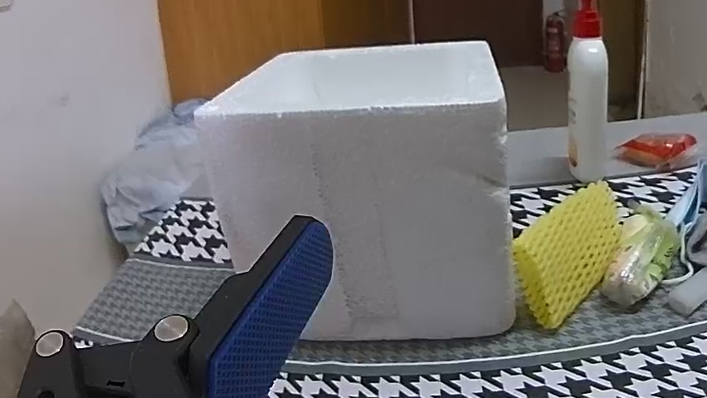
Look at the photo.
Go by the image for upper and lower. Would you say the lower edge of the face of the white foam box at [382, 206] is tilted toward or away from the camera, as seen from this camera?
away from the camera

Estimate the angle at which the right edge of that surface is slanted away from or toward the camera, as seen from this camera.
toward the camera by 7 degrees

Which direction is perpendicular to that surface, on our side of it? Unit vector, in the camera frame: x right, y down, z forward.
x=-0.16, y=0.46, z=-0.88

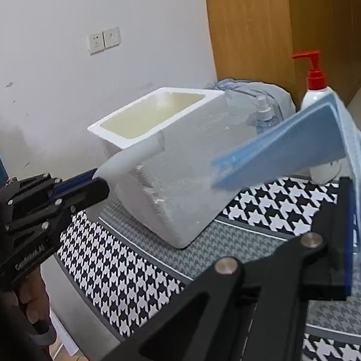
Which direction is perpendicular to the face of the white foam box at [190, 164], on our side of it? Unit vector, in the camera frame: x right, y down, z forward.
x=0.60, y=0.22, z=-0.77

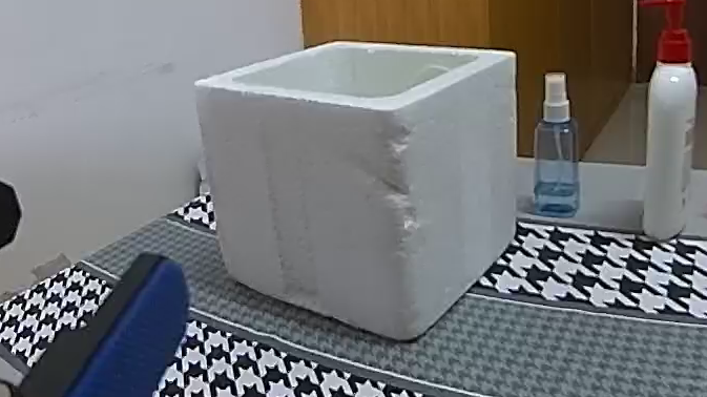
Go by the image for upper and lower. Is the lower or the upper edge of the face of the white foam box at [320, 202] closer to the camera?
the upper edge

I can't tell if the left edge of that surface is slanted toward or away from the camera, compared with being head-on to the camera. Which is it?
away from the camera

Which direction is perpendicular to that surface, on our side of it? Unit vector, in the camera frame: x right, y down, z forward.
x=-0.58, y=0.37, z=-0.73

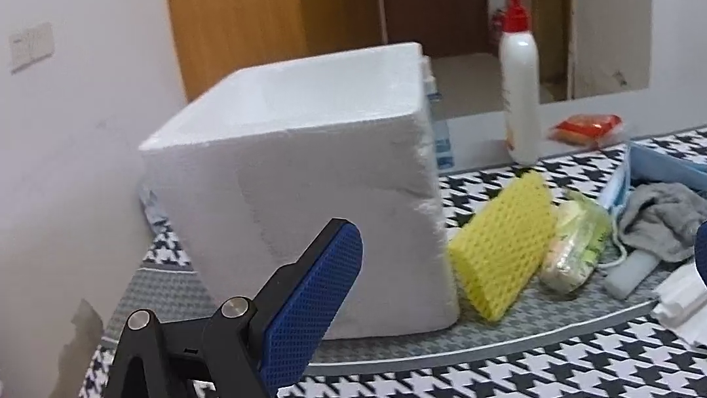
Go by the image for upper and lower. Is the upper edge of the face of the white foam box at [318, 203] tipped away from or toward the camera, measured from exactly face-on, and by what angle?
toward the camera by 34 degrees

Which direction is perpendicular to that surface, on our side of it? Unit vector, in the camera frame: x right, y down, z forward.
x=-0.10, y=0.54, z=-0.84

